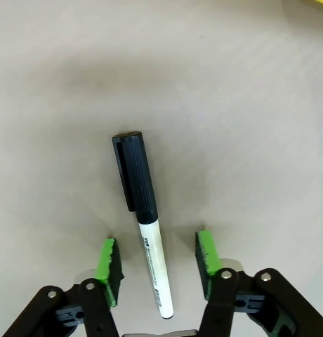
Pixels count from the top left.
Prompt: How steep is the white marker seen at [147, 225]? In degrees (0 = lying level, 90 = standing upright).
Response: 2°

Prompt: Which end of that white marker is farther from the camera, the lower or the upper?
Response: Lower

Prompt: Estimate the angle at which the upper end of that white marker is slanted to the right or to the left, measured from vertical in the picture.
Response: 14° left

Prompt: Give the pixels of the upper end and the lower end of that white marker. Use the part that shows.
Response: [125, 133] and [170, 318]

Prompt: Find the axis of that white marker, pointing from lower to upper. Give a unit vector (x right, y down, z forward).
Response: (-0.18, -0.92, -0.34)

